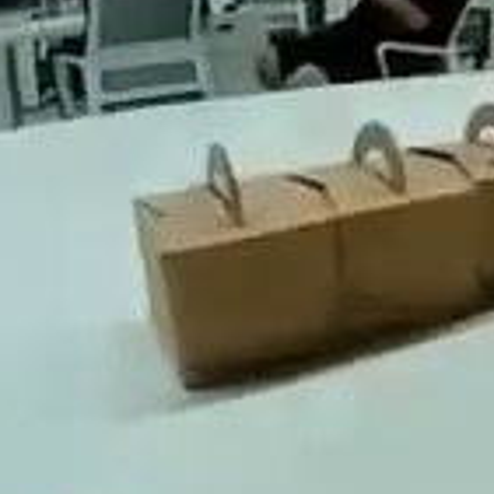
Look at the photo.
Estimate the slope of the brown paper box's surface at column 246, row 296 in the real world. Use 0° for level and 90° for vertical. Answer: 90°
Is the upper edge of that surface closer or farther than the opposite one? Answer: closer
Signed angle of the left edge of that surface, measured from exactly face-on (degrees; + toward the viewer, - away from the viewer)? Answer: 20
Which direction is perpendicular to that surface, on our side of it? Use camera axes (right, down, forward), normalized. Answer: (0.32, 0.34, -0.89)
